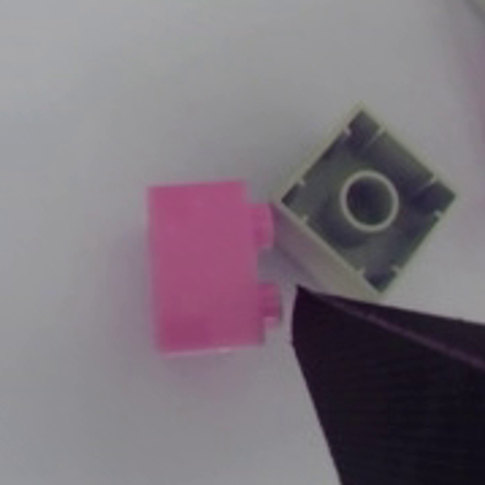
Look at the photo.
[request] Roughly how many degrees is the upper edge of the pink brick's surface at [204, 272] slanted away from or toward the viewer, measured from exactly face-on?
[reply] away by 8°
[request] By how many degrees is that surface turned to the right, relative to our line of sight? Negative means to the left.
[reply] 4
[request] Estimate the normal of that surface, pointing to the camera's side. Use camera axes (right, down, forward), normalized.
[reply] x=0.12, y=-0.18, z=-0.98
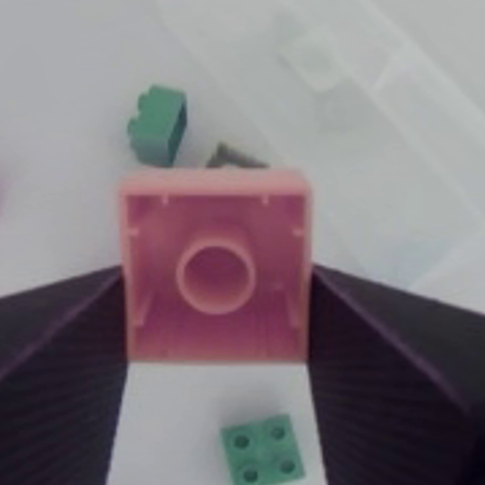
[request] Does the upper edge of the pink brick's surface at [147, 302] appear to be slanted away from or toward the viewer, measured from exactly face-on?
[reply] toward
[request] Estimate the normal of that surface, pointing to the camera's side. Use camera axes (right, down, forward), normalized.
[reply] x=0.00, y=0.25, z=-0.97
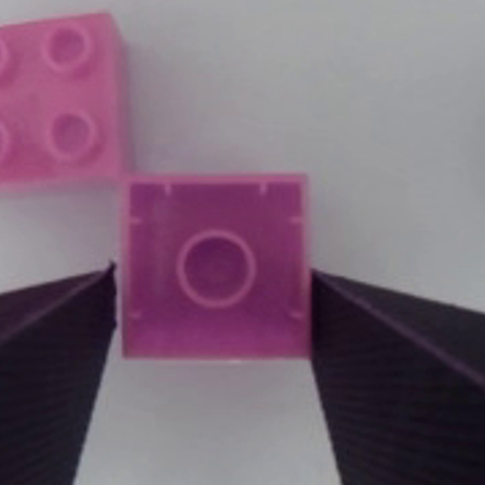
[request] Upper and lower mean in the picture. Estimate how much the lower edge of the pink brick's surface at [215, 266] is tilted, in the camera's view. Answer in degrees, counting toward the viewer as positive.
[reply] -8
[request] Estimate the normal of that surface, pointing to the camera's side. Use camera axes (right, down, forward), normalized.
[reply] x=0.01, y=0.09, z=-1.00
